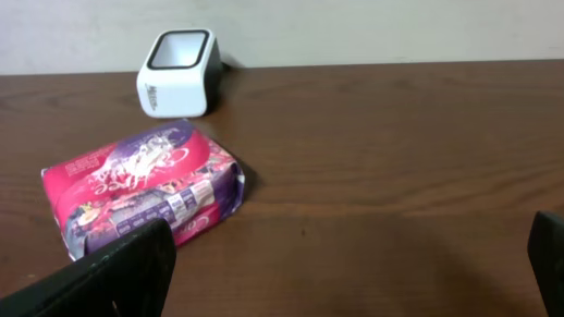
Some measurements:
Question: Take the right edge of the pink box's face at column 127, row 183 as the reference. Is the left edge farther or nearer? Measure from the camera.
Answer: Farther.

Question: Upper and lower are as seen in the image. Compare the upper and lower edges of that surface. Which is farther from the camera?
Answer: The upper edge.

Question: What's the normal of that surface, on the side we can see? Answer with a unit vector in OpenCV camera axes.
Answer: (-0.18, -0.67, -0.72)

